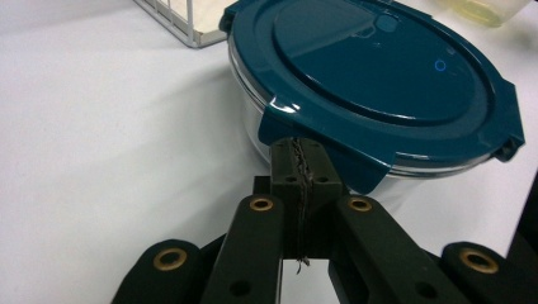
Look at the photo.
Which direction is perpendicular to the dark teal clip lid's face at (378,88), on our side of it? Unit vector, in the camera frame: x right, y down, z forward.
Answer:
(0.15, -0.56, -0.82)
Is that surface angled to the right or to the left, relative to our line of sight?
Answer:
To the right.
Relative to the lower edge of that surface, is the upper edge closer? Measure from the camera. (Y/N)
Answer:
N
